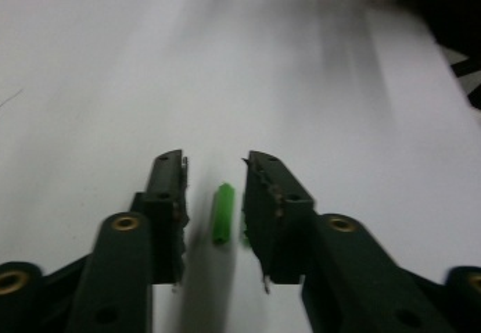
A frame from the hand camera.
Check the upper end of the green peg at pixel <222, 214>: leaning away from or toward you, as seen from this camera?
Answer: Away
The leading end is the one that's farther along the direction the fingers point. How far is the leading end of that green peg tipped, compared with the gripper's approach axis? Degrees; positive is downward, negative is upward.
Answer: -38
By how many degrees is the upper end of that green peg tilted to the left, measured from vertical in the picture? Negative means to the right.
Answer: -5
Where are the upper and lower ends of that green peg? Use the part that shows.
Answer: <225, 183> and <220, 245>
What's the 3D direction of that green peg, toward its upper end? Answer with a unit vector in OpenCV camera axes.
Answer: (0.05, -0.81, 0.58)
